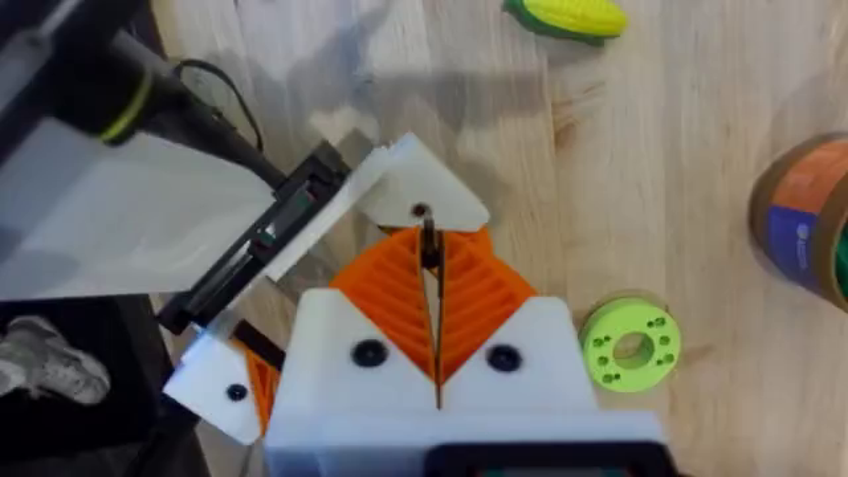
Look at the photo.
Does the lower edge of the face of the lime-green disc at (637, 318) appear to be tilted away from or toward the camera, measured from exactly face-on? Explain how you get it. Normal (right, down, forward): (0.04, 0.26, -0.96)
Result: Away
